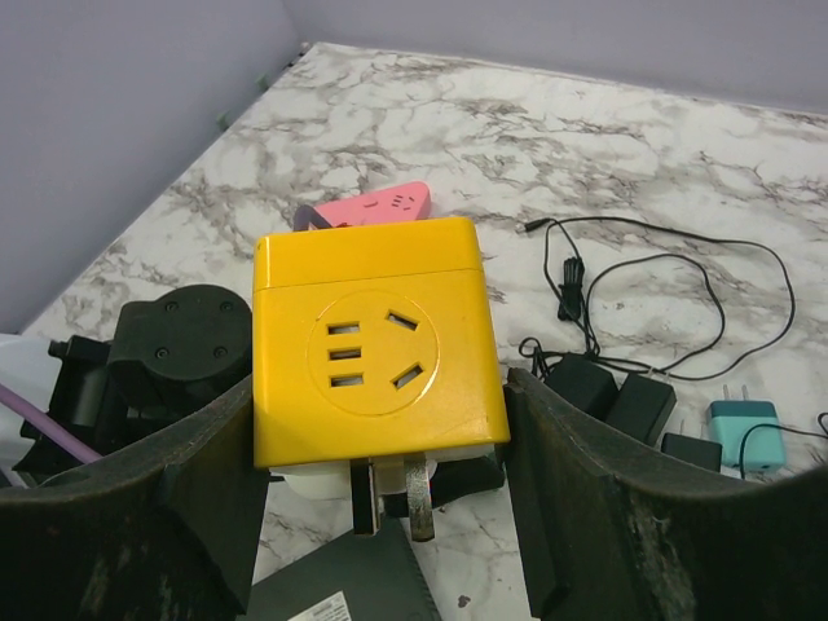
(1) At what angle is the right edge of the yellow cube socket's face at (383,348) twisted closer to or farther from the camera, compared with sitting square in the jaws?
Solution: 2 degrees farther.
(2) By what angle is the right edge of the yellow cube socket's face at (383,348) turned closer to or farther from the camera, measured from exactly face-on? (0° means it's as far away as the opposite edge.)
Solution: 3 degrees closer.
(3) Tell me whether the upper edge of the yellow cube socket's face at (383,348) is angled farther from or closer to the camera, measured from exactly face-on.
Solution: Farther.
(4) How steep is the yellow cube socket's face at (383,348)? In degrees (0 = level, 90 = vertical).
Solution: 20 degrees.
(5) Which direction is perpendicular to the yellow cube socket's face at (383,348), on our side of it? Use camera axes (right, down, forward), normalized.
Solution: [0.01, -0.34, -0.94]
